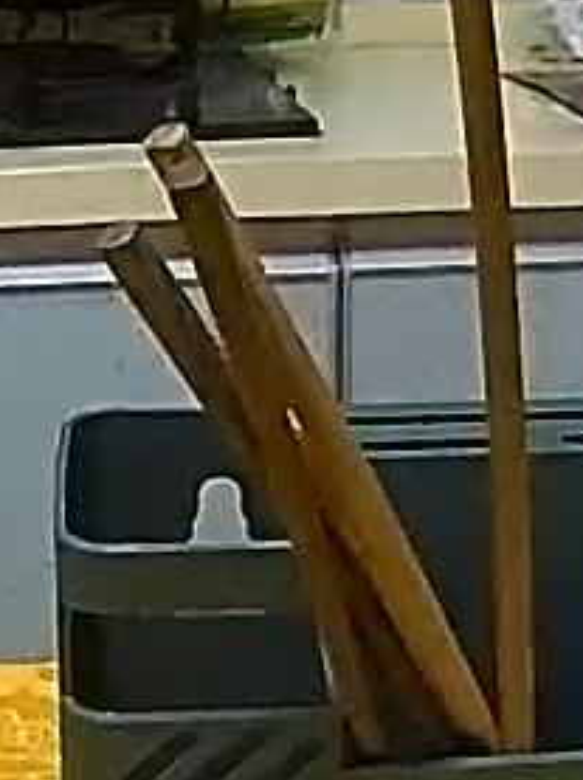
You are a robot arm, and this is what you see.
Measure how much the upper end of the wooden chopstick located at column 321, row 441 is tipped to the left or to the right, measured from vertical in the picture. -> to the left by 28°
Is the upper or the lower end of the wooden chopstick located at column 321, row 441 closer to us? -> the upper end
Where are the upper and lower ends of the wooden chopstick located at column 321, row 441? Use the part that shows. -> column 152, row 133 and column 483, row 751
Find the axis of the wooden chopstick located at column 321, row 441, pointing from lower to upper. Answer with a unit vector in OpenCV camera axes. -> [-0.36, -0.67, -0.65]
